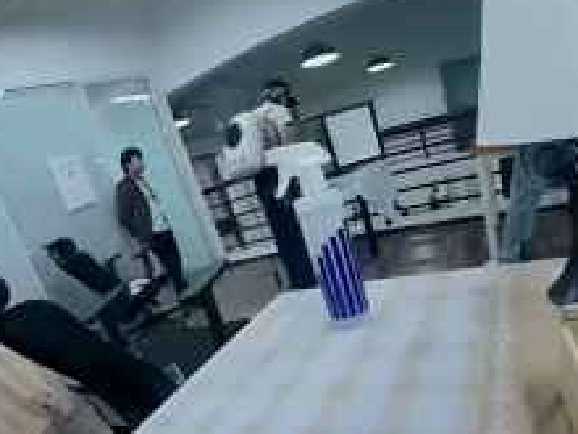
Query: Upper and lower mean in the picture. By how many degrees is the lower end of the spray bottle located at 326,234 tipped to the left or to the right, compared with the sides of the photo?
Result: 17° to the right
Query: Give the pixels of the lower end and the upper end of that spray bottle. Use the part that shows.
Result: 354,325 and 297,141
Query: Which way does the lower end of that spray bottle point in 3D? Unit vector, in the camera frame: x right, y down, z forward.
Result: [0.31, 0.95, 0.03]
